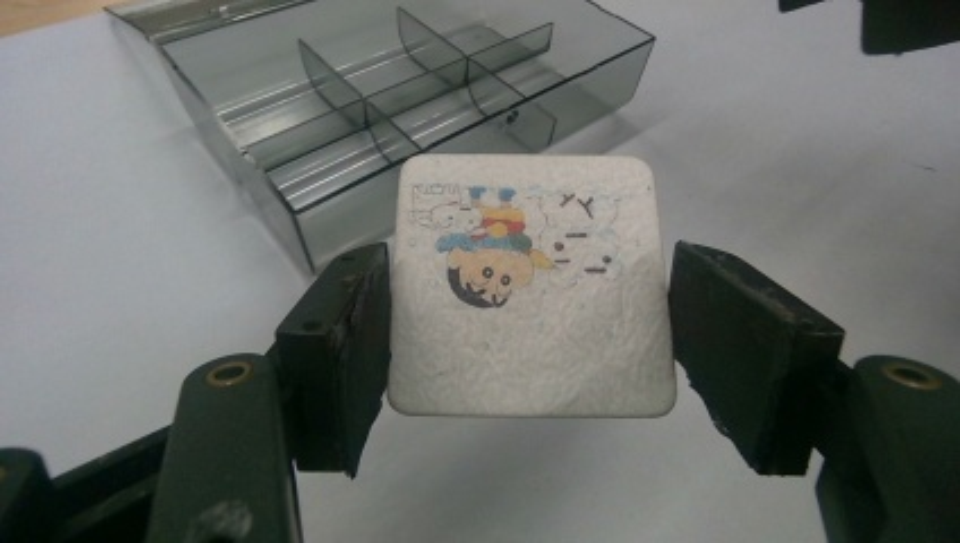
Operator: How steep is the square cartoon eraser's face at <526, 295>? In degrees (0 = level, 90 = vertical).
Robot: 19 deg
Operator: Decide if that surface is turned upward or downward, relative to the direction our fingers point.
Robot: upward
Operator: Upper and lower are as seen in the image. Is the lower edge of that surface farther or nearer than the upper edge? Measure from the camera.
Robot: nearer
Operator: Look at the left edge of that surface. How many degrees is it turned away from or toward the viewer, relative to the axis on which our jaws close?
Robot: 0 deg
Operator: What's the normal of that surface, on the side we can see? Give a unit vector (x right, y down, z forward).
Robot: [0.00, -0.30, -0.96]
